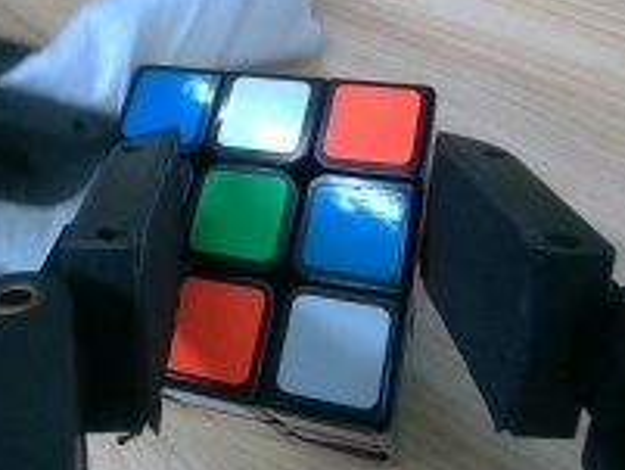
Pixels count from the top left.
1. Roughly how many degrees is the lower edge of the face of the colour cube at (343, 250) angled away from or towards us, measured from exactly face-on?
14 degrees towards
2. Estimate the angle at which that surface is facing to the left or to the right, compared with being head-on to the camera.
6 degrees left
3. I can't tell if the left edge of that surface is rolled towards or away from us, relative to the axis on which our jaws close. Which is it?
away
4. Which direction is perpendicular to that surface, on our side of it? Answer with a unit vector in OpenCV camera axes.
(-0.14, -0.27, -0.95)
